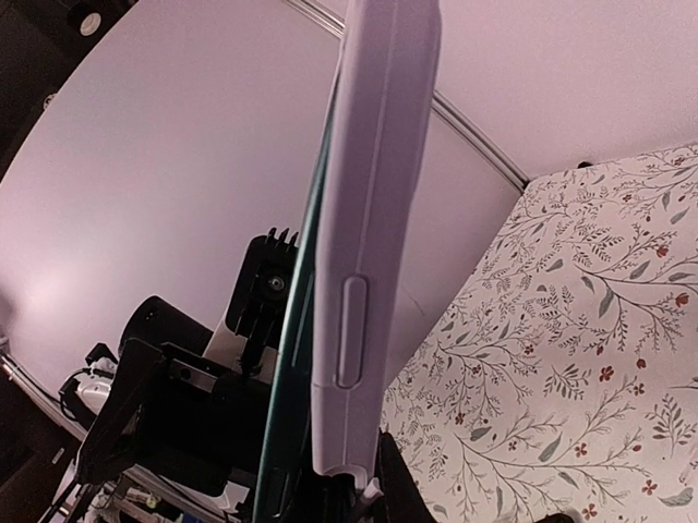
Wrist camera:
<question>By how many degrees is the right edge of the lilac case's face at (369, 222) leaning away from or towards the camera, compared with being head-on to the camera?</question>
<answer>8 deg away from the camera.</answer>
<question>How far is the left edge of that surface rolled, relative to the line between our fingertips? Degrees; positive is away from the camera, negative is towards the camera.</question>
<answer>-5</answer>
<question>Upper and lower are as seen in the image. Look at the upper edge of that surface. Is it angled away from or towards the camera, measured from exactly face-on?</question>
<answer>Towards the camera.</answer>
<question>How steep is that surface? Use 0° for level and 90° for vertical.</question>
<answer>84 deg.</answer>
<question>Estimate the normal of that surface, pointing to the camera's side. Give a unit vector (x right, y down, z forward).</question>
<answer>x=0.08, y=0.33, z=-0.94</answer>
